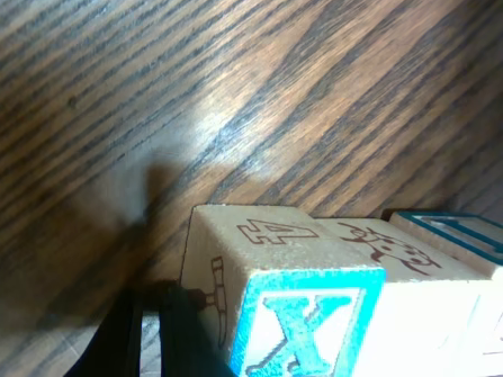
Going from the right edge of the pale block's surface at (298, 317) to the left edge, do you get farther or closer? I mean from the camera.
Closer
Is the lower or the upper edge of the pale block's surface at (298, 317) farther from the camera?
The lower edge
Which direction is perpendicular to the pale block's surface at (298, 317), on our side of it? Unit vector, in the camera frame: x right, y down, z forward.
x=0.41, y=0.34, z=-0.85
